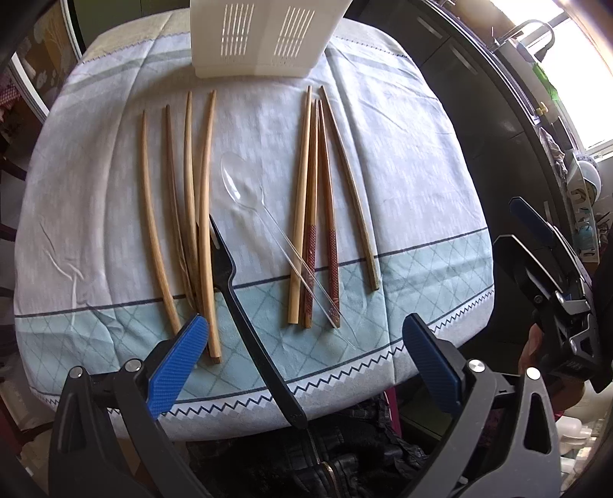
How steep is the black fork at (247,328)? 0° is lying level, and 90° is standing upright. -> 16°
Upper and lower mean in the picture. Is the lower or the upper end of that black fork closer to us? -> the lower end
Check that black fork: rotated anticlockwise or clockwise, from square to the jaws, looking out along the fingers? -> anticlockwise
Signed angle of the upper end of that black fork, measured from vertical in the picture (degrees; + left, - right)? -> 25
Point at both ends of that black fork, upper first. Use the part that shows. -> (204,219) and (302,430)
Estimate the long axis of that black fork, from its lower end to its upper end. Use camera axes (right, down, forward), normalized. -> x=-0.45, y=-0.84, z=0.30
